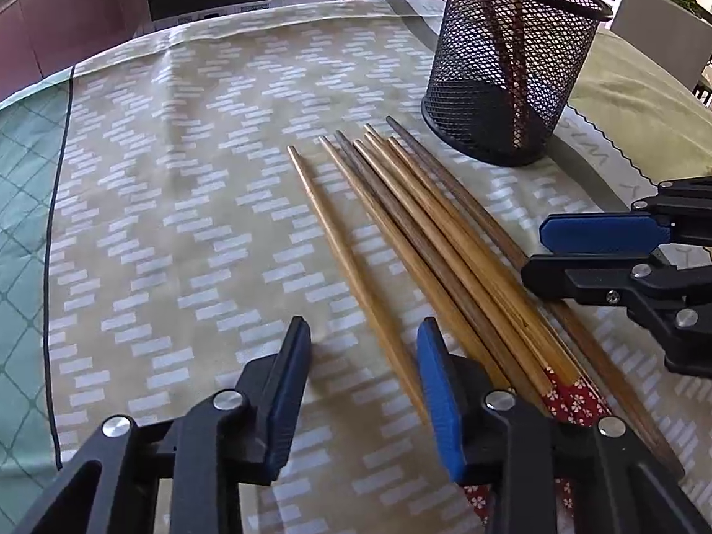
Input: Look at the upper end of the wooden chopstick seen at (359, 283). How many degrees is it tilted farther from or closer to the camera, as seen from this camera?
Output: farther from the camera by 31°
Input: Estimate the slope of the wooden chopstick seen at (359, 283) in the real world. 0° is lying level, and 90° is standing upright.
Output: 1°
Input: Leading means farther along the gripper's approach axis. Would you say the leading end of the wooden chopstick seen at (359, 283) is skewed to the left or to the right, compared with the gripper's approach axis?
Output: to the left
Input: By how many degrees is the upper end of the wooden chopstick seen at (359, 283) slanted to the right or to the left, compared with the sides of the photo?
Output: to the left by 28°
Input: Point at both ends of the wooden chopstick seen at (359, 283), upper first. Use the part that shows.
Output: (289, 146) and (431, 418)
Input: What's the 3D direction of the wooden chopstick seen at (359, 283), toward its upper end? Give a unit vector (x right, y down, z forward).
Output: [-0.41, -0.78, 0.47]
